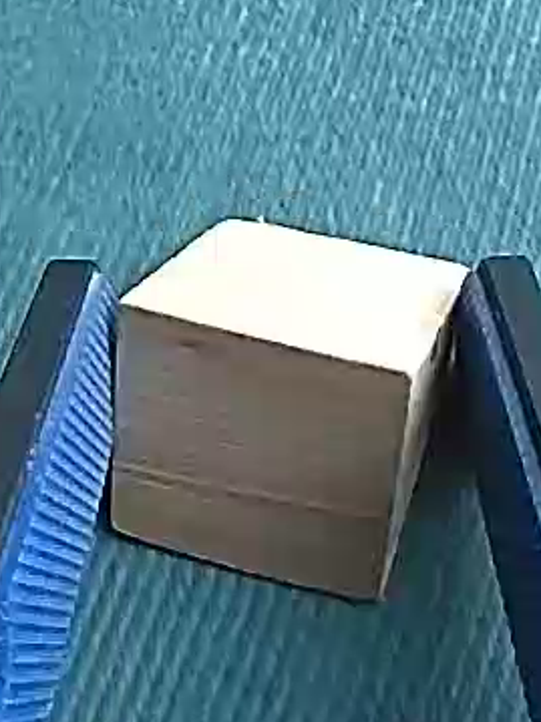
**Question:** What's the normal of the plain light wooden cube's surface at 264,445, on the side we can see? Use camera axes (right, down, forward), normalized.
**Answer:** x=-0.33, y=0.49, z=-0.81

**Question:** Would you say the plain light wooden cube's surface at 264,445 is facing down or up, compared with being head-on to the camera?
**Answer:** down

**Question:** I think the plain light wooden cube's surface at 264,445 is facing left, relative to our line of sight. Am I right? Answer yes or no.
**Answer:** yes

